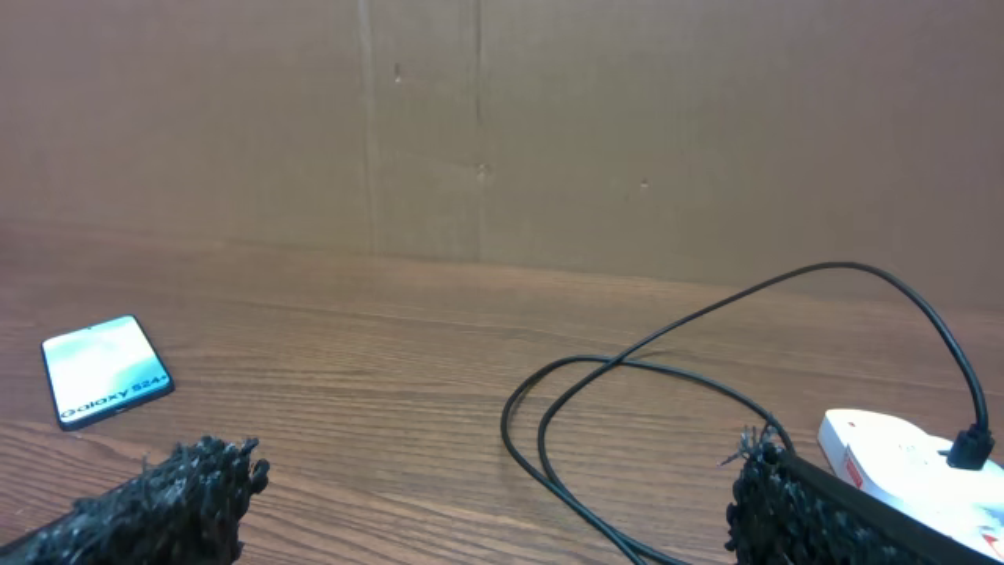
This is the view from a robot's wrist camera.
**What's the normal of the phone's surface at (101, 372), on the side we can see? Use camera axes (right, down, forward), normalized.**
x=-0.01, y=-0.89, z=-0.45

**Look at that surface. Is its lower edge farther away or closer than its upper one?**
Closer.

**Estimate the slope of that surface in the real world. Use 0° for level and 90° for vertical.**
2°.

